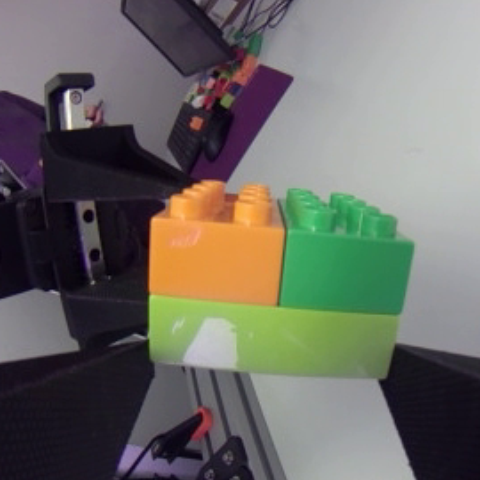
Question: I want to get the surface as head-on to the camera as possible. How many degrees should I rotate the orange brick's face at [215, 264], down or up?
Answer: Turn it up by 13 deg

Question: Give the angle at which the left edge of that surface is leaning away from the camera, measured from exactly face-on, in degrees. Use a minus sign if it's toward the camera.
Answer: 8

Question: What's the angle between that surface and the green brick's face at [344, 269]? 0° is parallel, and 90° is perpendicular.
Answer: 1 deg

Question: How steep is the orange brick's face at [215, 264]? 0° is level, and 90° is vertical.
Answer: 65 deg

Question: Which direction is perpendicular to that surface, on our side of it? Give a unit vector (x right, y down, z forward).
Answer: (-0.08, 0.16, -0.98)

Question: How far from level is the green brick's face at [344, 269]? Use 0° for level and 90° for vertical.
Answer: 66 deg

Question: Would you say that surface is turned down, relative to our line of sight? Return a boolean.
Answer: True

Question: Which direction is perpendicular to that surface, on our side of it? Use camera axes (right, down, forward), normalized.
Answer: (-0.06, 0.17, -0.98)

